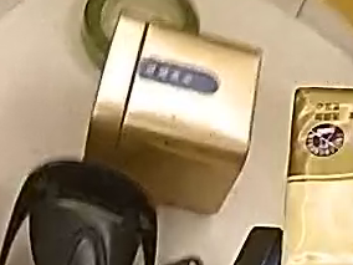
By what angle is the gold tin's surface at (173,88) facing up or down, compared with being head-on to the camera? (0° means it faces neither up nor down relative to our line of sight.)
Up by 30 degrees
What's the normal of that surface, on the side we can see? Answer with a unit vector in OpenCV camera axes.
x=0.17, y=-0.45, z=-0.88
